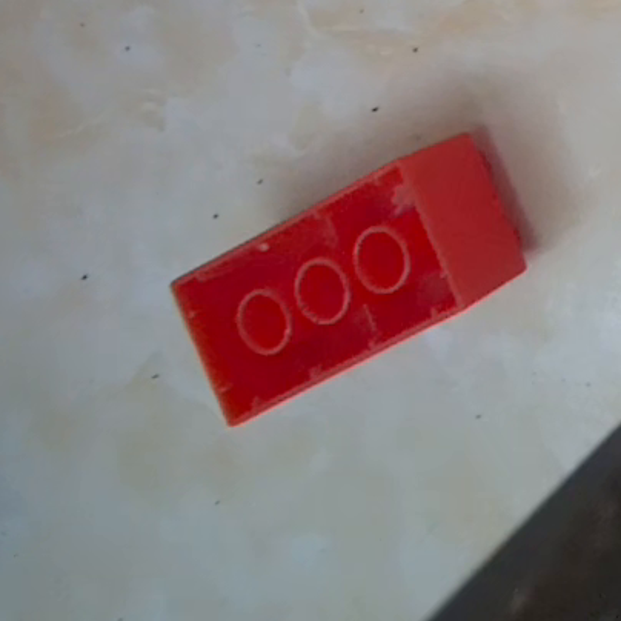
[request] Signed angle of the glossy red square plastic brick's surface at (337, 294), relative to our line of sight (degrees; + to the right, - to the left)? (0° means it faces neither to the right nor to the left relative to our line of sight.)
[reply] -45
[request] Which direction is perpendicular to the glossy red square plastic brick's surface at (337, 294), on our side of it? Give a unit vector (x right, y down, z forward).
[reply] [-0.69, 0.29, -0.66]
